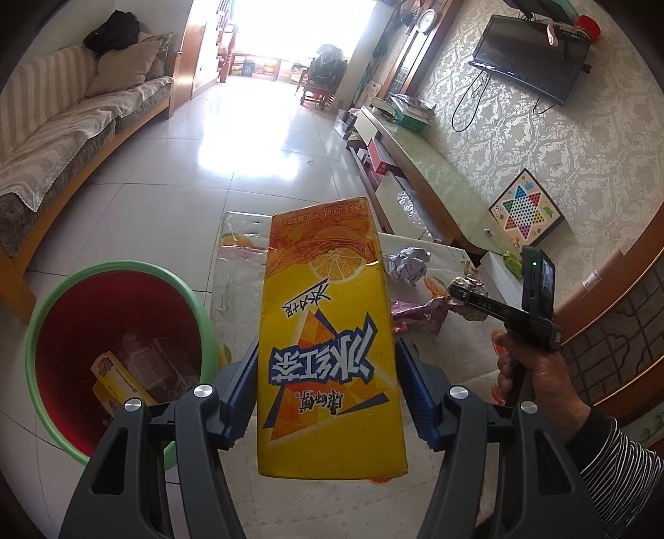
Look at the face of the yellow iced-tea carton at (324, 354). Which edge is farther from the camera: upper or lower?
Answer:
upper
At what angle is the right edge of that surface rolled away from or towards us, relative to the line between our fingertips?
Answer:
towards by 13 degrees
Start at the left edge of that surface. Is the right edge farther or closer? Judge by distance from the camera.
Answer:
closer
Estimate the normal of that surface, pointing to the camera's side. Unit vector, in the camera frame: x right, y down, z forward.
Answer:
x=-0.22, y=-0.55, z=-0.80
